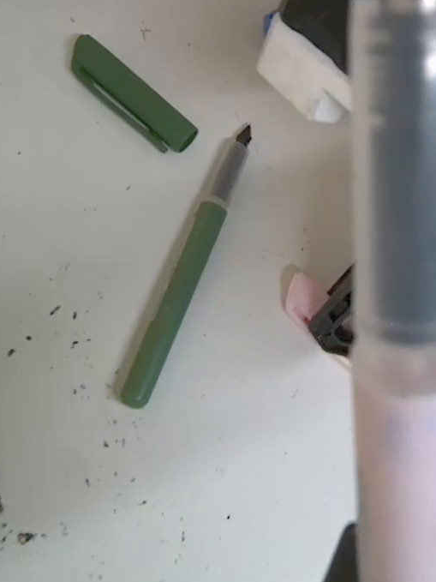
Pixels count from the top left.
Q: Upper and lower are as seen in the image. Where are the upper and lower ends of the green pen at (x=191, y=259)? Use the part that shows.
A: (x=246, y=124) and (x=131, y=407)
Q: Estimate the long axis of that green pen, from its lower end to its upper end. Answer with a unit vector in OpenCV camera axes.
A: [0.33, -0.90, 0.28]
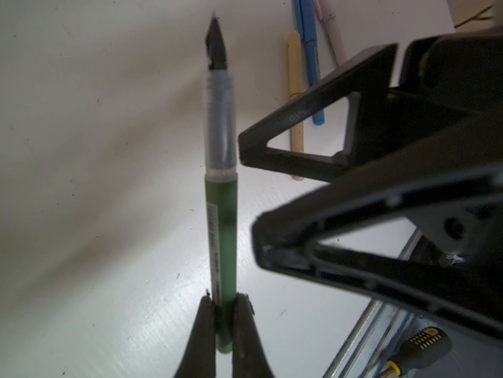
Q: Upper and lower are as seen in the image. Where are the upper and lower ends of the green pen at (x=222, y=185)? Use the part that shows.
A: (x=219, y=14) and (x=224, y=353)
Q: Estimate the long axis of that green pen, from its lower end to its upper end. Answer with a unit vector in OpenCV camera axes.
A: [0.03, -0.95, -0.32]
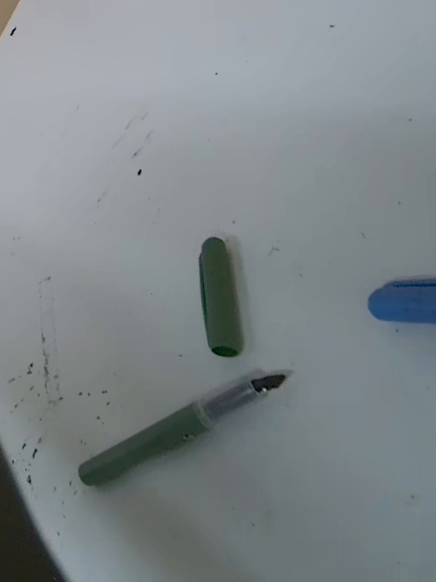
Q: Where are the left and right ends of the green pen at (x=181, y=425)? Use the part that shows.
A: (x=81, y=481) and (x=285, y=367)
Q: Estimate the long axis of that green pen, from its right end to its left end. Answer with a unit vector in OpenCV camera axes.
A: [-0.78, 0.56, 0.28]
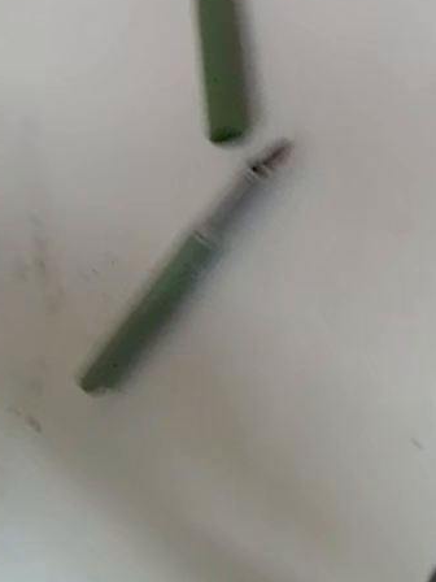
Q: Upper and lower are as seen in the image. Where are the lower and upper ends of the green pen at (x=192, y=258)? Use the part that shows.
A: (x=90, y=394) and (x=284, y=137)
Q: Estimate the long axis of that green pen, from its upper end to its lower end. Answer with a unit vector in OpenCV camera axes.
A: [-0.49, 0.63, 0.60]
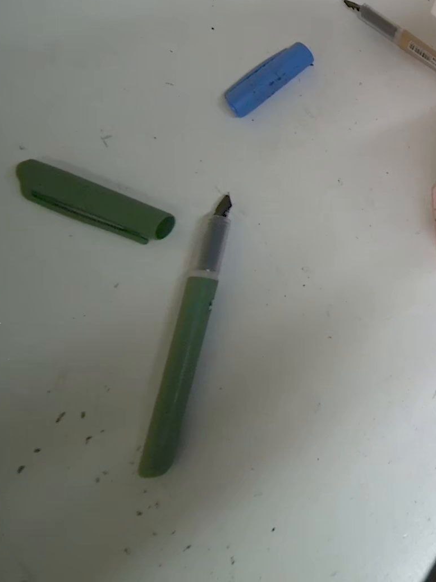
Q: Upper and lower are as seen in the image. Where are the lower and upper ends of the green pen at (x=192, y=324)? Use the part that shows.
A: (x=151, y=477) and (x=227, y=195)
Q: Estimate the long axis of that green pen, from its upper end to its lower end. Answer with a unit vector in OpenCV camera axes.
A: [-0.17, 0.97, -0.19]
